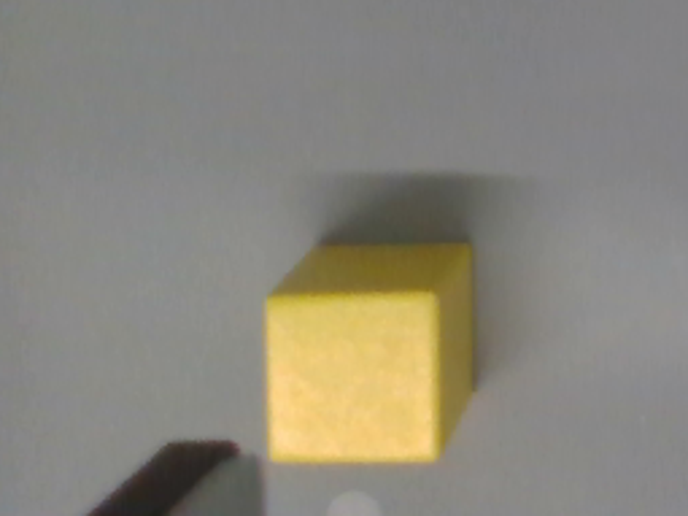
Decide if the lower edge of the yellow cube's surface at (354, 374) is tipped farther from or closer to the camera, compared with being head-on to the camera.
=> farther
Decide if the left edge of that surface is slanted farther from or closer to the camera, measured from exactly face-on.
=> farther
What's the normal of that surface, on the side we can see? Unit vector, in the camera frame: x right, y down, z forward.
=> [-0.22, 0.28, -0.93]
